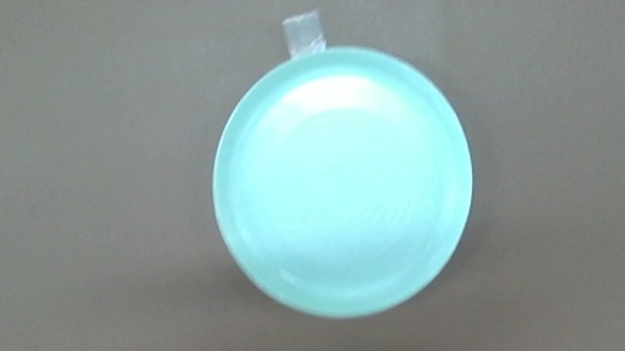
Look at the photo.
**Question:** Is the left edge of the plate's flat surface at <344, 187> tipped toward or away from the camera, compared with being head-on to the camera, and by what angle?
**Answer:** 3 degrees toward

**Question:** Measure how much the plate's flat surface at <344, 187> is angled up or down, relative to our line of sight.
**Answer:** 4 degrees down

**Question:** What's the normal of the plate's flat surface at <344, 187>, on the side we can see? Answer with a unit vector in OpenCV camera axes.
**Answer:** [-0.01, 0.05, -1.00]

